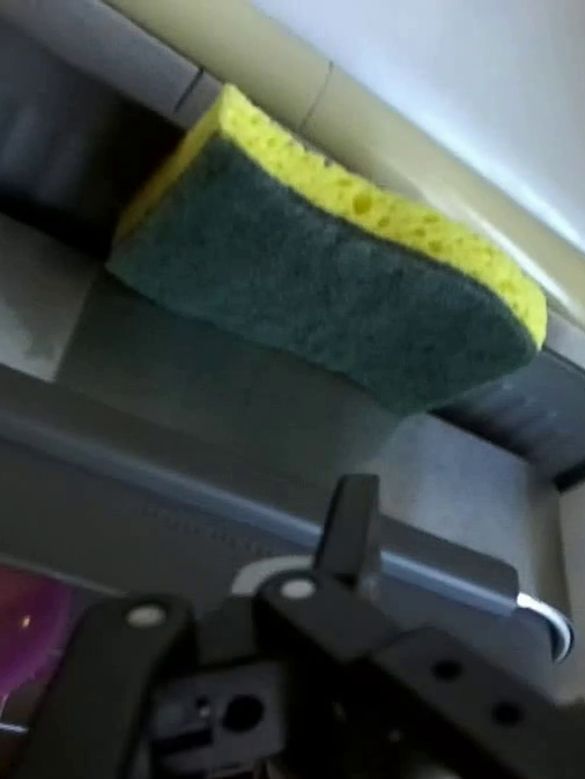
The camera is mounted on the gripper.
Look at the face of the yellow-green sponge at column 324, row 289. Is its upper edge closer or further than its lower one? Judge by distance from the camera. closer
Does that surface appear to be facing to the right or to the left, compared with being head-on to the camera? left
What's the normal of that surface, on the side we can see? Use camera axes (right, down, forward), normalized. [-0.21, 0.83, -0.51]
